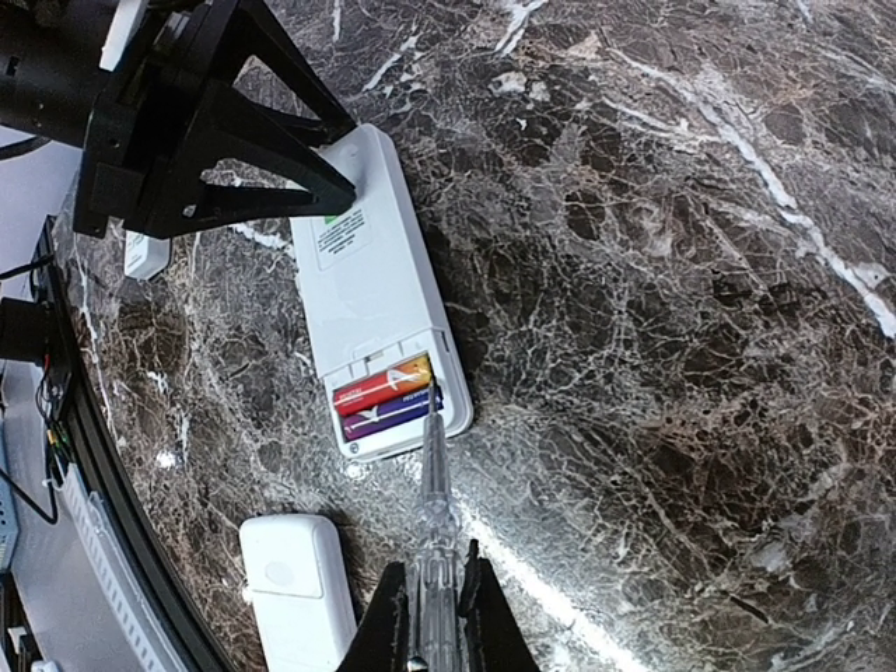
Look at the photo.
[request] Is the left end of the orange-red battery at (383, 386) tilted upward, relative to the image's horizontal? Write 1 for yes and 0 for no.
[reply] 0
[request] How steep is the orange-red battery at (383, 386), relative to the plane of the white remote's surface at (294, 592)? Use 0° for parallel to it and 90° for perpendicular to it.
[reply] 0 degrees.
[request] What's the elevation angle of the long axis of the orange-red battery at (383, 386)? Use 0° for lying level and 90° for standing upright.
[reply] 1 degree.
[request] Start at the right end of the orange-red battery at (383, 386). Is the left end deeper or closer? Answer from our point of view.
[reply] Deeper.
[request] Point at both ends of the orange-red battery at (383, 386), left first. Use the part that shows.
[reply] (334, 406) and (432, 366)
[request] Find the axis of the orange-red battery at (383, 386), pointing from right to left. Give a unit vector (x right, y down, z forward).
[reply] x=-0.86, y=0.37, z=0.35
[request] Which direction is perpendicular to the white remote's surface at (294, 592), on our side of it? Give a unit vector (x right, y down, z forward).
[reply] x=-0.44, y=-0.15, z=-0.89
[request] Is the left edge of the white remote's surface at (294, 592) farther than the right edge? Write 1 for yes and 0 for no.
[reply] 1
